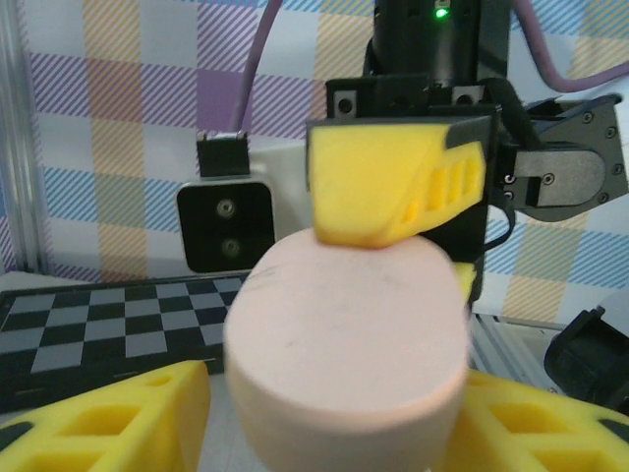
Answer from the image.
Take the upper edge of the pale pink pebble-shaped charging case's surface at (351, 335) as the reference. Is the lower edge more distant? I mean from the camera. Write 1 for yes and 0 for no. 0
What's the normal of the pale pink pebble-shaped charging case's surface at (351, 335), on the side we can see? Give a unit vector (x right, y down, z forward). (0.06, -0.84, -0.54)
